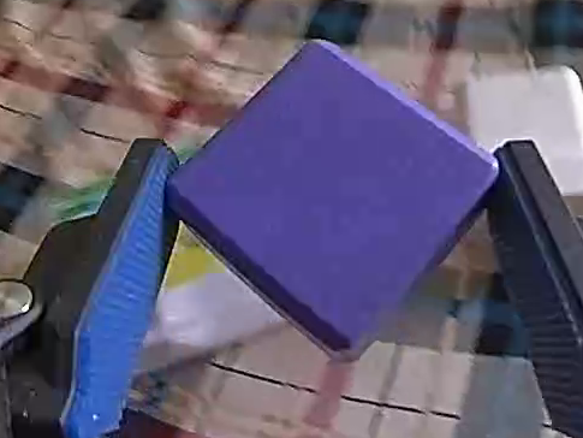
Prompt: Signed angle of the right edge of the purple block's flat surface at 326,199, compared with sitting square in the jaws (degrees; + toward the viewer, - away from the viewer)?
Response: 3

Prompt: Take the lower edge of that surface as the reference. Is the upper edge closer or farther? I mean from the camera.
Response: farther

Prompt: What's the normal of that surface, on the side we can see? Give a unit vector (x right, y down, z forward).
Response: (-0.09, -0.29, -0.95)

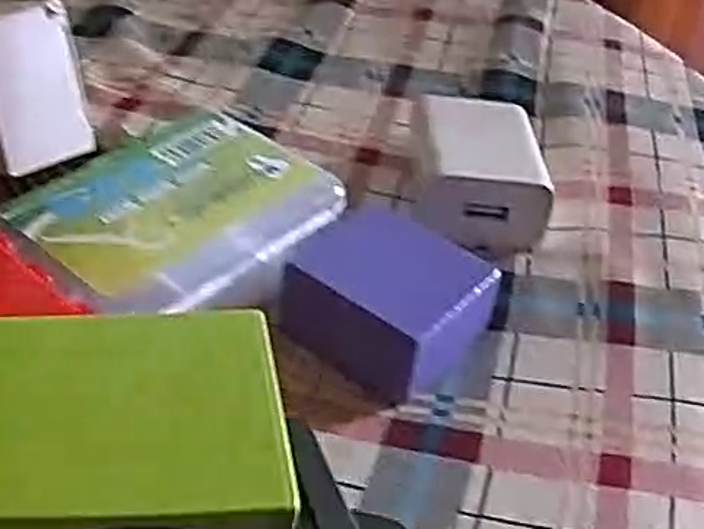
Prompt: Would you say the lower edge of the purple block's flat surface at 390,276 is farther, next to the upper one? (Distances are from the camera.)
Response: no

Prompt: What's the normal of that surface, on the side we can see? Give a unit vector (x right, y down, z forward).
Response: (0.12, -0.76, -0.64)

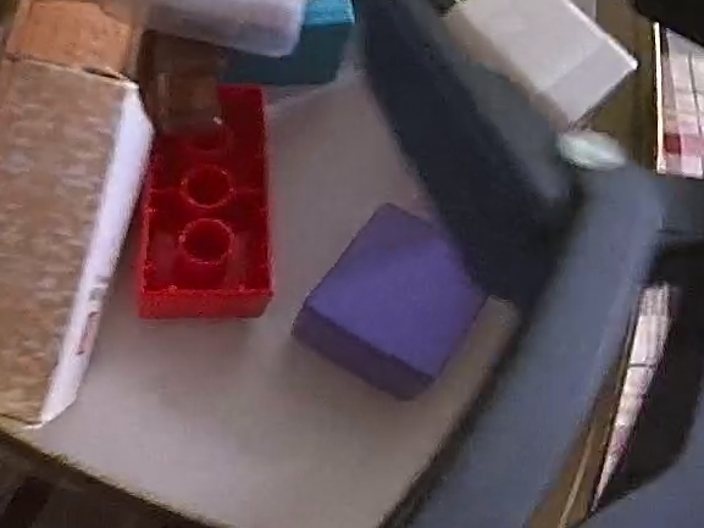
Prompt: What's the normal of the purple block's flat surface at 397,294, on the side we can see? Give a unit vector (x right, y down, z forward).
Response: (0.20, -0.42, -0.89)

